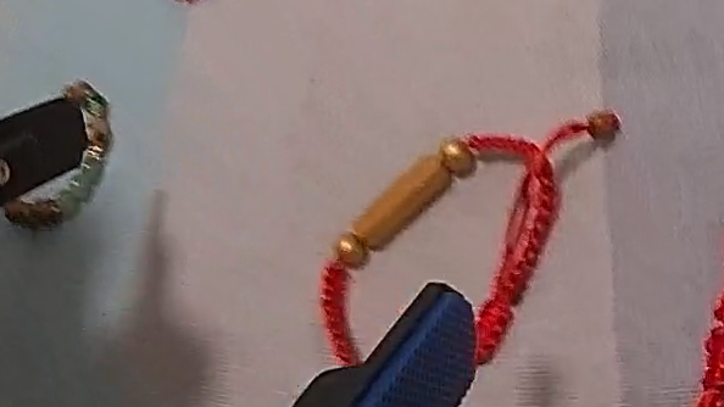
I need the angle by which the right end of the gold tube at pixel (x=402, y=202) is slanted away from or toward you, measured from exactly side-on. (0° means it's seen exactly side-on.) 7° toward
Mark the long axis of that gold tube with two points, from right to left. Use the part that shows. (x=445, y=161) and (x=360, y=243)
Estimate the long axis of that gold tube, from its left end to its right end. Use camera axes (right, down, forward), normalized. (0.73, -0.67, -0.16)
